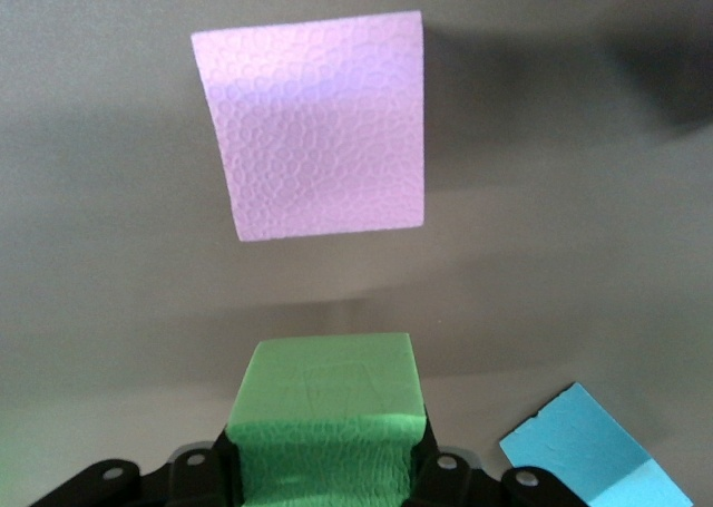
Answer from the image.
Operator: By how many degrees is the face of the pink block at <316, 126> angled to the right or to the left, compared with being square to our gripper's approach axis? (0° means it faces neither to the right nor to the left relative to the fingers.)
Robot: Right by 1°
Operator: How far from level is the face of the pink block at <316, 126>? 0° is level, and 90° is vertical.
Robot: 0°
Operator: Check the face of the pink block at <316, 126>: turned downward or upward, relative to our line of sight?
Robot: Down
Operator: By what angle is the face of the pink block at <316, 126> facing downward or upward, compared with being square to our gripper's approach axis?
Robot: Down by 26°
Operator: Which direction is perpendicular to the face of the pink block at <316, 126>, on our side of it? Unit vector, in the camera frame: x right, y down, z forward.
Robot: x=0.02, y=0.47, z=-0.88
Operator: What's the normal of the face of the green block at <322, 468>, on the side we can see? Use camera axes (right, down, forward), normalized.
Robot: x=0.02, y=0.18, z=-0.98
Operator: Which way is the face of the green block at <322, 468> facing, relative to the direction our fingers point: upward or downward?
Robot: Down
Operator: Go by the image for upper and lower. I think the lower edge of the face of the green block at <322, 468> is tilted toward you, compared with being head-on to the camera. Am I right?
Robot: No
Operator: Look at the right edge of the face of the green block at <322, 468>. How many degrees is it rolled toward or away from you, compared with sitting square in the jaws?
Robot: Away by 1°
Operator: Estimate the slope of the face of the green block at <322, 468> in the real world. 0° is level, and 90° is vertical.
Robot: 17°
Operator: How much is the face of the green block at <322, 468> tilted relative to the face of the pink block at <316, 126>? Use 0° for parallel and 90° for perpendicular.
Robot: 18°
